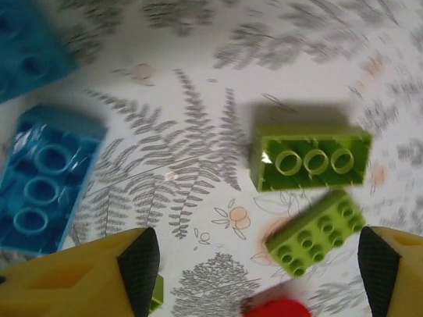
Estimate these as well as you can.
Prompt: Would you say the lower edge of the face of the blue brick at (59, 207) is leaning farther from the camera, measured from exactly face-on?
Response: yes

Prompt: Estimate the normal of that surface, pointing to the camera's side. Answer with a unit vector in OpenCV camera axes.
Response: [0.12, 0.41, -0.90]

